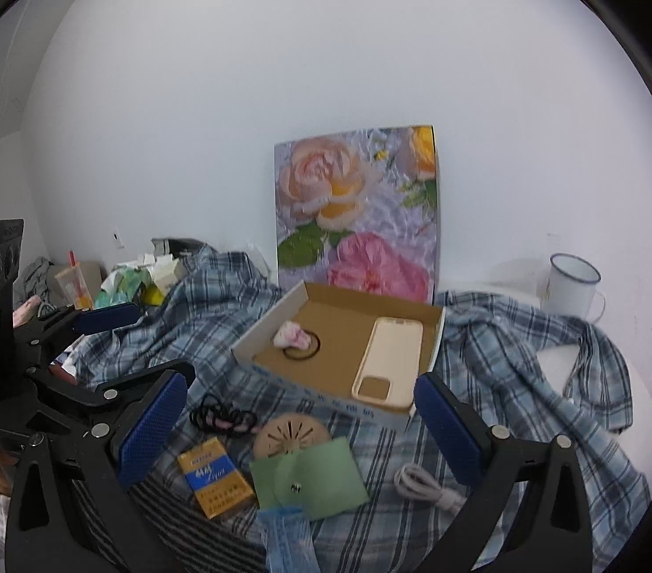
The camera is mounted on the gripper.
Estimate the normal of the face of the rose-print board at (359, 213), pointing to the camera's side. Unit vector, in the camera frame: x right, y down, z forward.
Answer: (-0.44, 0.21, -0.87)
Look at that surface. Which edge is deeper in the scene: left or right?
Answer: the left edge
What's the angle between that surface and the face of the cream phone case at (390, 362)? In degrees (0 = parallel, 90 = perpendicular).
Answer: 69°
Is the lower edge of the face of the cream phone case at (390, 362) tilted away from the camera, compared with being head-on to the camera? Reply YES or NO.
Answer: NO
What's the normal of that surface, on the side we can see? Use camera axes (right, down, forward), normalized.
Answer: (-0.14, -0.83, -0.55)
